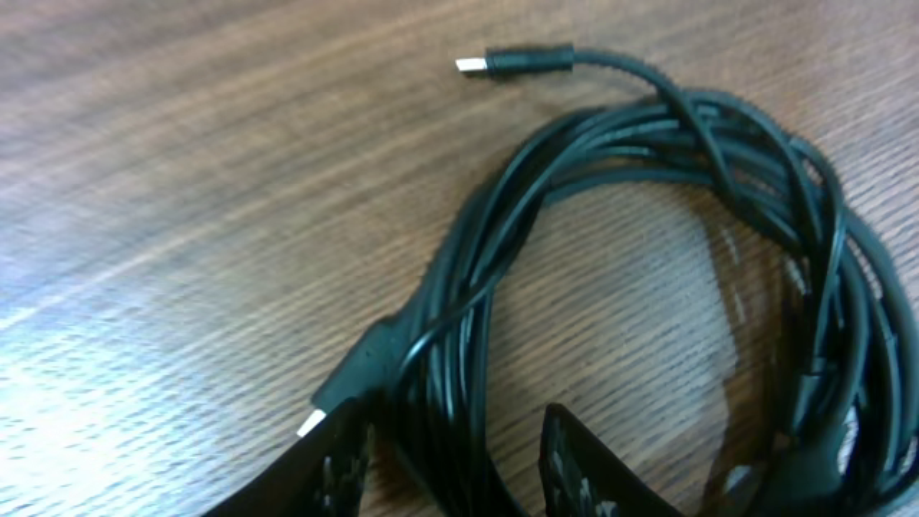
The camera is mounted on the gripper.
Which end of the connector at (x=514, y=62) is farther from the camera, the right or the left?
The right end.
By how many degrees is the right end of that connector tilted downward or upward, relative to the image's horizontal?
Upward by 6 deg.
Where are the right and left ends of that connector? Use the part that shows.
(x=573, y=55) and (x=456, y=68)
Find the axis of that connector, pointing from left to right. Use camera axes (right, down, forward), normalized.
[0.98, -0.16, 0.12]
